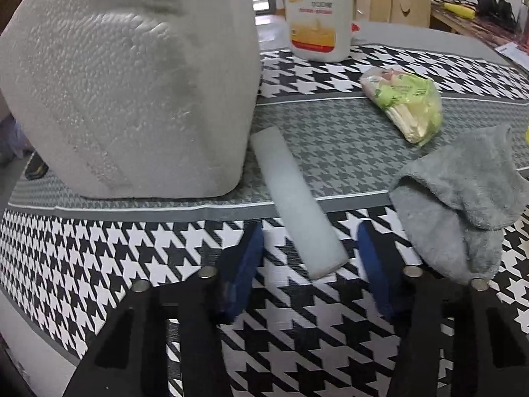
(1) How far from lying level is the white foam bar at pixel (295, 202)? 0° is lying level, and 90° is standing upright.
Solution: 2°
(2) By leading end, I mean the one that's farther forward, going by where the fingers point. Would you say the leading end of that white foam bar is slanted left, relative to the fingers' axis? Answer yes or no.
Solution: Yes
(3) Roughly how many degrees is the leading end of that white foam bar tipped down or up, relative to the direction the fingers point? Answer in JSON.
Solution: {"direction": "up", "degrees": 36}
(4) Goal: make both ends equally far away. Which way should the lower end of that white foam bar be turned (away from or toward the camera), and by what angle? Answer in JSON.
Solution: {"turn": "away", "degrees": 32}
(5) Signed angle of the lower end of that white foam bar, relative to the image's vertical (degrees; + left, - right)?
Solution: -27
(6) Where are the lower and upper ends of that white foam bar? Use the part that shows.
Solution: (333, 272) and (260, 130)
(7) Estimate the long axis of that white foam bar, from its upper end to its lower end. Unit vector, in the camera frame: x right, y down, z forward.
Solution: x=0.33, y=0.78, z=-0.53
